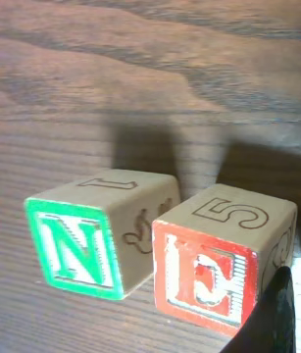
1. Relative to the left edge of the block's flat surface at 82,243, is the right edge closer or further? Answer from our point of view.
closer
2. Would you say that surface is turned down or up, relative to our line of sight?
down
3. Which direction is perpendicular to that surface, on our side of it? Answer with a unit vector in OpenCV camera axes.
x=-0.63, y=0.29, z=-0.72
